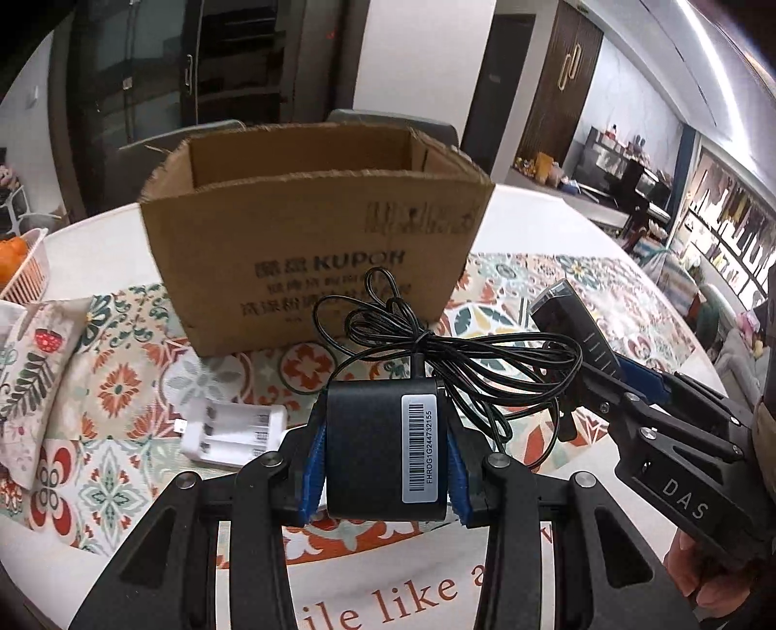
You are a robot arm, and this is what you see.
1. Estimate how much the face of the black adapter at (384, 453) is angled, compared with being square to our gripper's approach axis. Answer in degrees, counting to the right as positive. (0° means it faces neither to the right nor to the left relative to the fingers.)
-8
